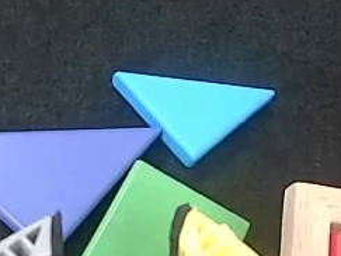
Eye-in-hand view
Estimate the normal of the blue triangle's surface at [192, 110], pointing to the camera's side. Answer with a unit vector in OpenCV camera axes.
x=0.18, y=-0.37, z=-0.91
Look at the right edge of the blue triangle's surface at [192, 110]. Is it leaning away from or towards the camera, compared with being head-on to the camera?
Away.
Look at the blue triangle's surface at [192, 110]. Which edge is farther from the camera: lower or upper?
Upper.
